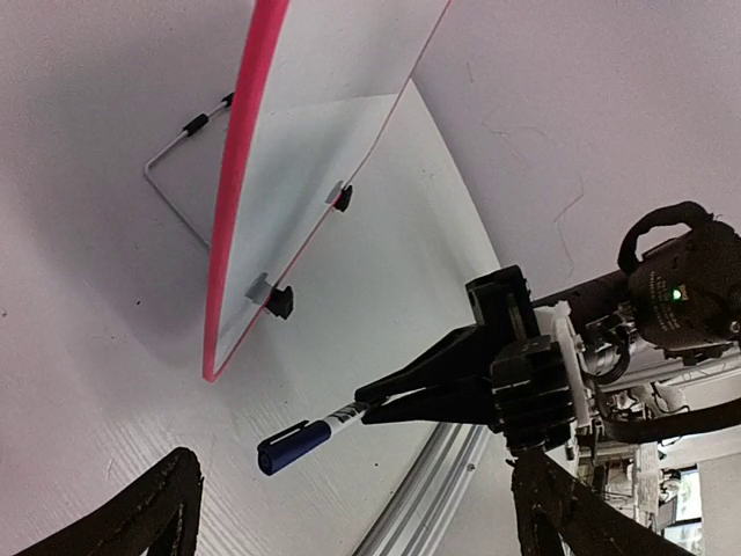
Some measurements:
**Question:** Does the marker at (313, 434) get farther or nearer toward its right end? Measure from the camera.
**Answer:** Farther.

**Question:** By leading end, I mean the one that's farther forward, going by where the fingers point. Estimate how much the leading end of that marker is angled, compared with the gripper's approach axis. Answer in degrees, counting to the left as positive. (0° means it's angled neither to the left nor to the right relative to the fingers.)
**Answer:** -35

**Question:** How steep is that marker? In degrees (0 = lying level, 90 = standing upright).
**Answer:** 6 deg.

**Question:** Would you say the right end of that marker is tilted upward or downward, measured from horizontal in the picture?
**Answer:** Upward.

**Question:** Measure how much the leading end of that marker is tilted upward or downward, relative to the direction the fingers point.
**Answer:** Downward by 24 deg.

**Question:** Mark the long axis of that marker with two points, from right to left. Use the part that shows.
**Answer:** (369, 403) and (256, 462)

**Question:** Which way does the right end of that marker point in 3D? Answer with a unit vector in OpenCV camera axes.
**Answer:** x=0.53, y=-0.05, z=0.85

